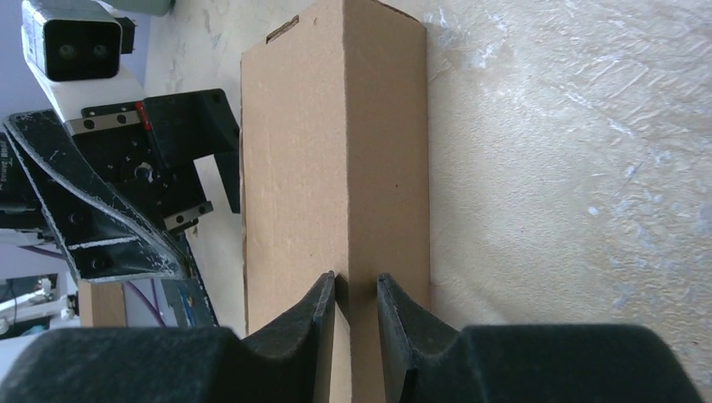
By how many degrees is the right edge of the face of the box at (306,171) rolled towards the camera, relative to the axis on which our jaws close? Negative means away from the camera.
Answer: 47
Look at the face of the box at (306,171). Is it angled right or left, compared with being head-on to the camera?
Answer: left
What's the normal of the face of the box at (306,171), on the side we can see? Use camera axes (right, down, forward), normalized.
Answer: x=-0.74, y=0.02, z=-0.67
